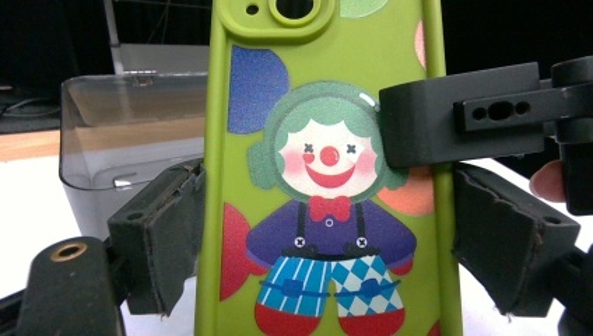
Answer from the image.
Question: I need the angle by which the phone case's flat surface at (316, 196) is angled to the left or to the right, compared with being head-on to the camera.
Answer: to the right by 4°

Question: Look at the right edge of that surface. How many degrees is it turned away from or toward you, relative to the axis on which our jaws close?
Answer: away from me by 1°

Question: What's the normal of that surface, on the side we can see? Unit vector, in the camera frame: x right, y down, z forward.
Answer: [0.01, -0.16, -0.99]

